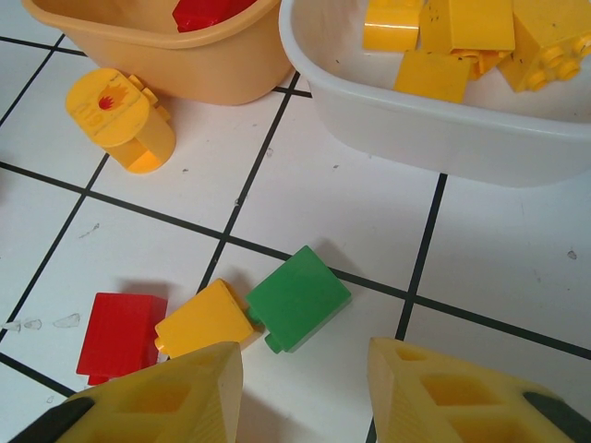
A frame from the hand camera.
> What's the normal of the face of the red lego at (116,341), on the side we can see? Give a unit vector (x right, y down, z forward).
(-0.17, -0.37, -0.91)
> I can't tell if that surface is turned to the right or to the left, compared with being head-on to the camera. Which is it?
to the left
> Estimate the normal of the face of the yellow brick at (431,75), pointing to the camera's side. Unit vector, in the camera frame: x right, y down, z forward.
(-0.18, -0.35, -0.92)
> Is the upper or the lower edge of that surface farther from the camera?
the upper edge
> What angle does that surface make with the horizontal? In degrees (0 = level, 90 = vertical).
1 deg
